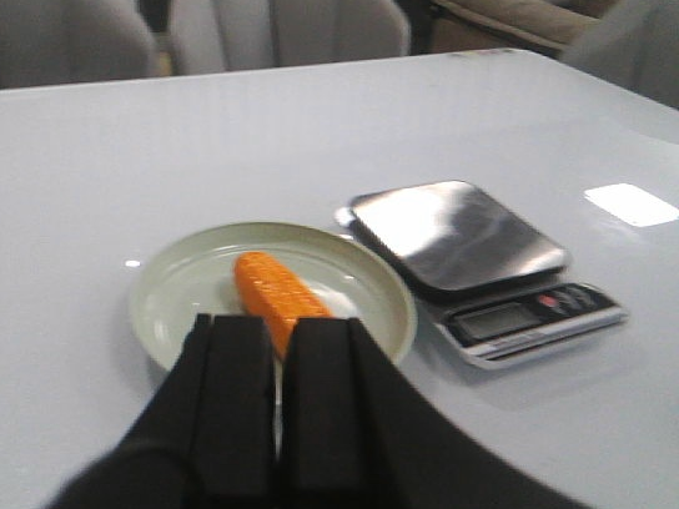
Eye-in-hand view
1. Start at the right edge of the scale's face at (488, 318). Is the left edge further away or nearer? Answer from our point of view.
nearer
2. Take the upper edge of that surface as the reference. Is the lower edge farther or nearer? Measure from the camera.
nearer
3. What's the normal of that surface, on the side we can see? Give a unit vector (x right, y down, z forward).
x=0.16, y=-0.75, z=-0.64
